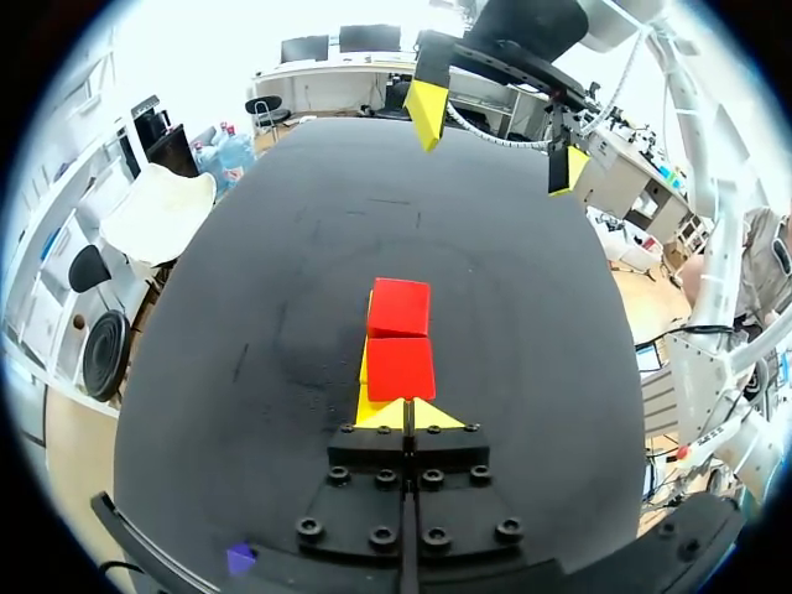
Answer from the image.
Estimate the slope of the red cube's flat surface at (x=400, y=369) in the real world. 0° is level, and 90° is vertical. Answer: 7 deg
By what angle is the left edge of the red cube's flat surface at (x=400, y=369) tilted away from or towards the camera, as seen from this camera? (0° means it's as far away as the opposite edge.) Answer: away from the camera by 3 deg
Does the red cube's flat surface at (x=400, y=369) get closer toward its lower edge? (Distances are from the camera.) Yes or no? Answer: yes
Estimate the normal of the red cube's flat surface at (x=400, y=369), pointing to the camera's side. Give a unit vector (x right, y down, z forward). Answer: (-0.06, -0.51, -0.86)
